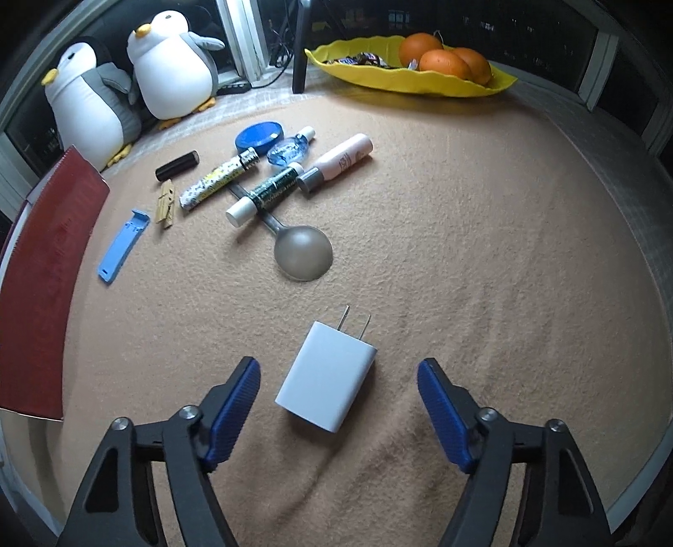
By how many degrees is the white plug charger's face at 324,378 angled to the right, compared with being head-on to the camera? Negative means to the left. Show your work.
Normal (right, down, forward): [-0.08, -0.44, -0.90]
Result: -7
